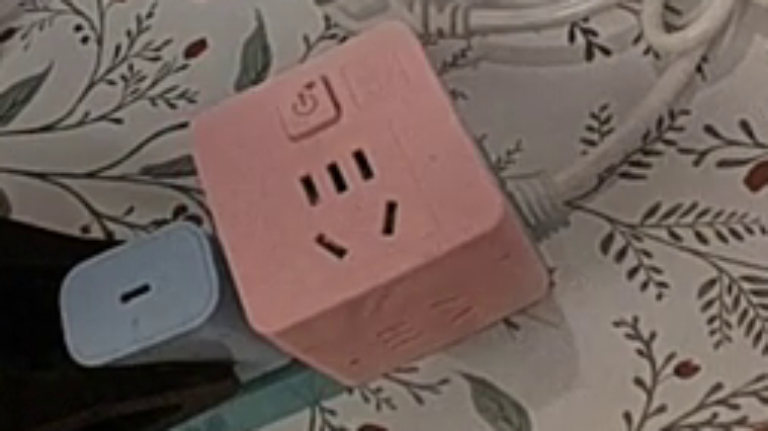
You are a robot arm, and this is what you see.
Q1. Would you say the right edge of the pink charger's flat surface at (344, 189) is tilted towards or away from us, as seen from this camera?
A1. Towards

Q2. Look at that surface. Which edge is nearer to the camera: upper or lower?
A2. Lower

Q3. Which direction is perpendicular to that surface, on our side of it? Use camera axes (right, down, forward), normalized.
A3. x=-0.28, y=-0.32, z=-0.90

